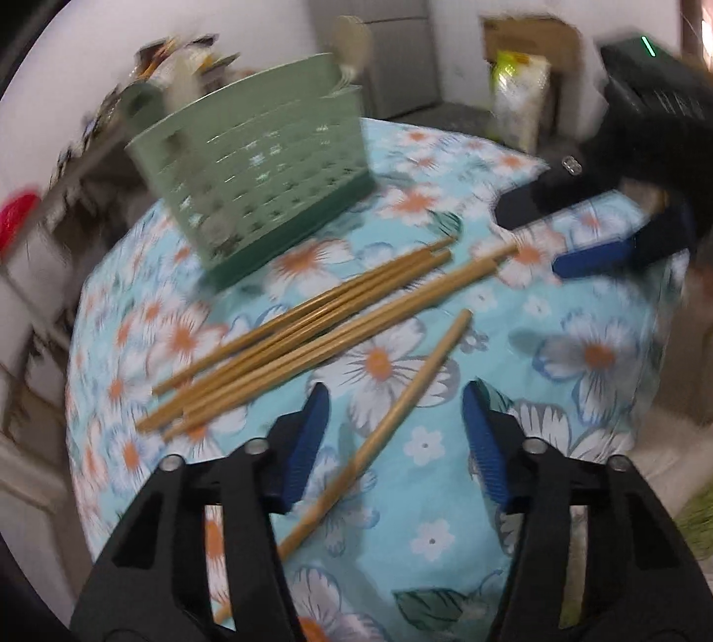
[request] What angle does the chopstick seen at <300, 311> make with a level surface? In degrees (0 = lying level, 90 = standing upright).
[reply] 0°.
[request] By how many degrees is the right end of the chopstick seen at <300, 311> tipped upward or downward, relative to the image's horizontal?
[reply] 28° upward.
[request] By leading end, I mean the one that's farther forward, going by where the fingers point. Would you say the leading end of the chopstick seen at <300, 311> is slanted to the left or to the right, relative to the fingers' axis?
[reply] To the right.
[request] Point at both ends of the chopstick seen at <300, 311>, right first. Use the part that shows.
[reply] <455, 236> and <154, 393>
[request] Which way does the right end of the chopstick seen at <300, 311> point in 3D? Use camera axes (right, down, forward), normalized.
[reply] [0.89, -0.46, 0.09]
